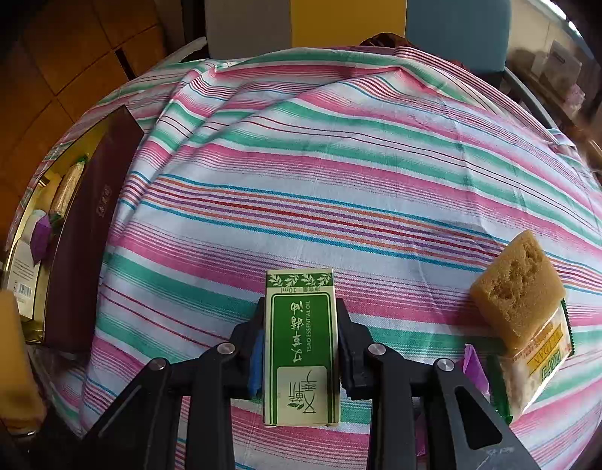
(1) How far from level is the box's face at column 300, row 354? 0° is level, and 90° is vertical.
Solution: 7°
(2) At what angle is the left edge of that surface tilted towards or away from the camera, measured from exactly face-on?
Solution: 1° away
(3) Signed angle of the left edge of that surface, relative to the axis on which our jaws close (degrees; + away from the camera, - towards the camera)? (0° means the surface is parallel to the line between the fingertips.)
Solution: 2
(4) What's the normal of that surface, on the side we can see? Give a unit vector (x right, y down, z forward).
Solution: (-0.02, -0.55, -0.83)
